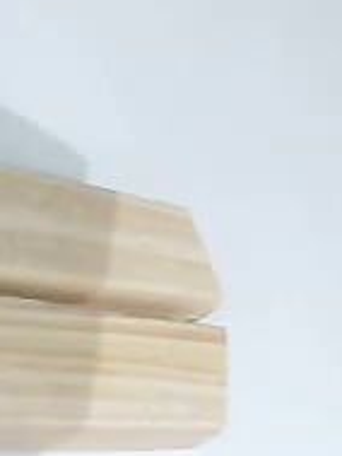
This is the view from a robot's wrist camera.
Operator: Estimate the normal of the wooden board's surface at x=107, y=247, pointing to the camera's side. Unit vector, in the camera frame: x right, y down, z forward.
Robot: x=0.59, y=-0.43, z=-0.68
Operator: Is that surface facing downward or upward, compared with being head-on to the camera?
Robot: Up
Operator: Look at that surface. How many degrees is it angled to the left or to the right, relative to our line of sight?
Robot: Right by 37 degrees
